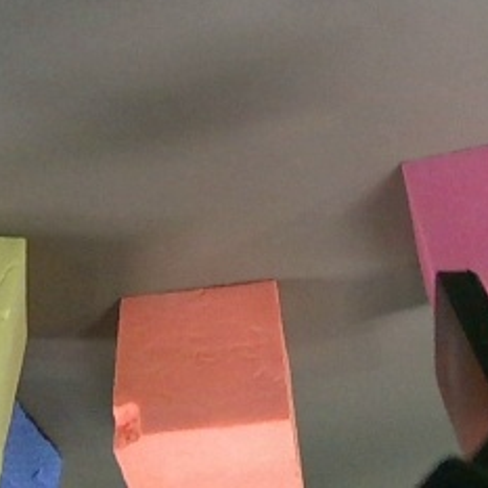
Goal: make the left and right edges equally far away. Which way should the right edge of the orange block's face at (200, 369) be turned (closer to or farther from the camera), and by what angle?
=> Turn it farther from the camera by 11 degrees
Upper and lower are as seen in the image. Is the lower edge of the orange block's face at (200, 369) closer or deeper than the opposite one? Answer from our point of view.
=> Closer
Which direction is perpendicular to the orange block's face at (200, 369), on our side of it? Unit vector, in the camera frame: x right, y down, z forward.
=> [-0.12, -0.65, -0.75]
